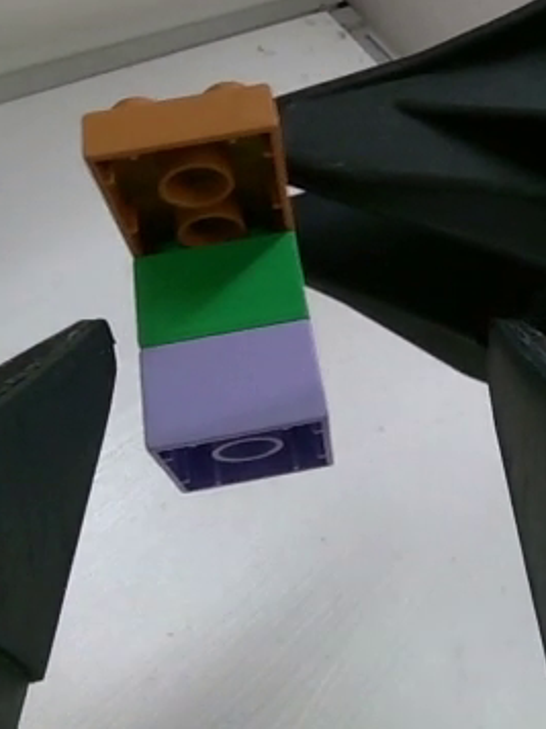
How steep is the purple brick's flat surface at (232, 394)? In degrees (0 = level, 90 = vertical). 32 degrees
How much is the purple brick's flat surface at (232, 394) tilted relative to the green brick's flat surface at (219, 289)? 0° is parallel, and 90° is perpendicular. 0 degrees
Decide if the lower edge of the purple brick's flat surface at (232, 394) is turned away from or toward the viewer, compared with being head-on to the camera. toward
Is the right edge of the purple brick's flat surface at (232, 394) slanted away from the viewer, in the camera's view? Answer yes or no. no
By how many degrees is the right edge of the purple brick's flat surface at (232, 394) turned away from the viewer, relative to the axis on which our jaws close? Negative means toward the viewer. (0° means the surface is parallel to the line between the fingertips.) -3
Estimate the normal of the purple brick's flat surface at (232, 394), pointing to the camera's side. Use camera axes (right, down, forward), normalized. x=-0.13, y=-0.33, z=-0.93
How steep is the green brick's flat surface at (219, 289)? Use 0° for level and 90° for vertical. 32 degrees
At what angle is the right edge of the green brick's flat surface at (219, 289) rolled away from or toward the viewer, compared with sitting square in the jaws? 4 degrees toward
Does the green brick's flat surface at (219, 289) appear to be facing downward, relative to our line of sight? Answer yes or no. no
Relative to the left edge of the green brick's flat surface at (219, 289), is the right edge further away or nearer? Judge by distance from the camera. nearer
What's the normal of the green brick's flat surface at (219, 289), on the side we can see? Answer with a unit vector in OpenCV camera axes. x=-0.13, y=-0.33, z=-0.94
